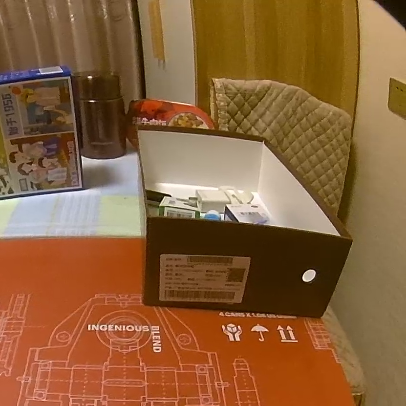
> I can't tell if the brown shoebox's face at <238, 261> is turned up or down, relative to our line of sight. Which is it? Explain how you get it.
Normal (right, down, forward): x=0.17, y=0.45, z=-0.88
Result: Down.
